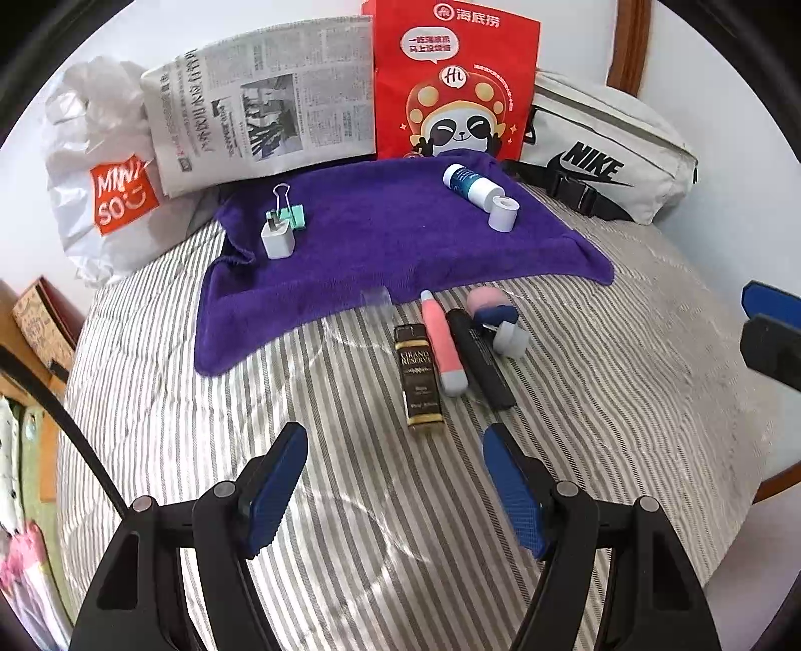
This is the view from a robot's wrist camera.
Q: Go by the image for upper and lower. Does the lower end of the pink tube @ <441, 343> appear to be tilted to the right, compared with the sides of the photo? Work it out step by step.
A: Ends: lower <458, 395>; upper <424, 290>
Result: Yes
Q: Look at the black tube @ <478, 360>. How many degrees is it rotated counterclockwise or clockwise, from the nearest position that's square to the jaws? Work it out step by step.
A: Ends: upper <450, 310>; lower <505, 411>
Axis, lower to upper (right, down, forward): [-0.35, -0.78, 0.52]
Fingers: [-0.03, -0.19, 0.98]
Result: 28 deg CCW
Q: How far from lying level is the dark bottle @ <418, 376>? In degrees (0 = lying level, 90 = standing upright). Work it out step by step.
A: Ends: upper <408, 323>; lower <427, 429>
Axis, lower to upper (right, down, forward): [-0.13, -0.78, 0.61]
Up: [0.01, -0.63, -0.78]
Result: 0 deg
